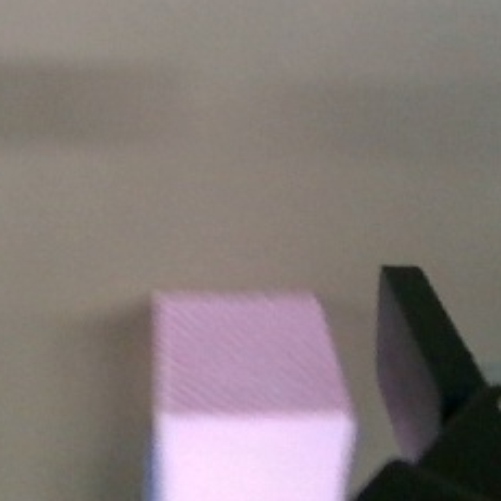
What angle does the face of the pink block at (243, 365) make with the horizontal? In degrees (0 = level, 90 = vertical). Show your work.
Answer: Normal (right, down, forward): [0.06, -0.84, -0.55]
Up: [0.11, 0.59, -0.80]
Result: 87°
